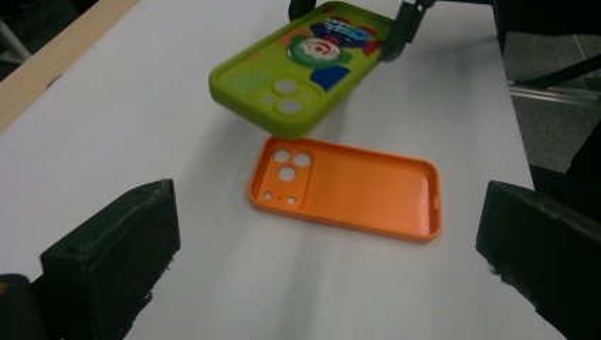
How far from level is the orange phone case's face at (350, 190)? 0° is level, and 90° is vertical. 1 degree
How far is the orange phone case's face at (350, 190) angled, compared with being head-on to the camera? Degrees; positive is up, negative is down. 31
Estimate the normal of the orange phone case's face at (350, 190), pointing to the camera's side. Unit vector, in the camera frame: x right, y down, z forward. (0.01, -0.57, -0.82)
